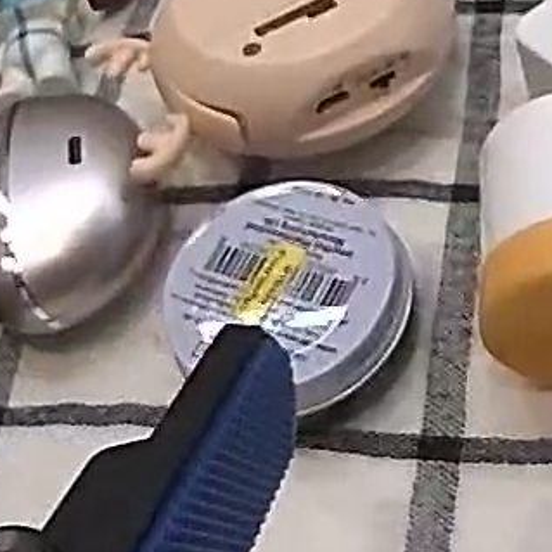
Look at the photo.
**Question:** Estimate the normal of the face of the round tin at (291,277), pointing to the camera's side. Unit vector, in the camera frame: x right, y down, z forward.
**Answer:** (-0.35, -0.54, -0.77)

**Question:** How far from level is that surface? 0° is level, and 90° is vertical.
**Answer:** 1°.

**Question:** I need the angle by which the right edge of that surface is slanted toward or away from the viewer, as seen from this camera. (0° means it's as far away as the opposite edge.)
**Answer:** Toward the viewer by 24°.

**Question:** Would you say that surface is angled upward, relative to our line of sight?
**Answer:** Yes.

